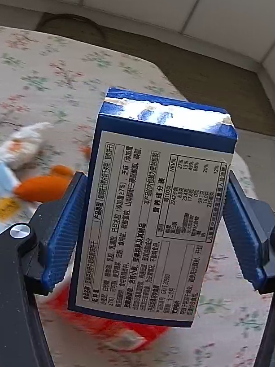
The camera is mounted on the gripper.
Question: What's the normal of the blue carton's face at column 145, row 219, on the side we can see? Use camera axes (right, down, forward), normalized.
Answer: [0.04, 0.15, -0.99]

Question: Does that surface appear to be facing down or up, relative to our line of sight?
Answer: Down

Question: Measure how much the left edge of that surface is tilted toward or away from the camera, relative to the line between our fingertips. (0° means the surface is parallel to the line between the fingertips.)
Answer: 5° toward

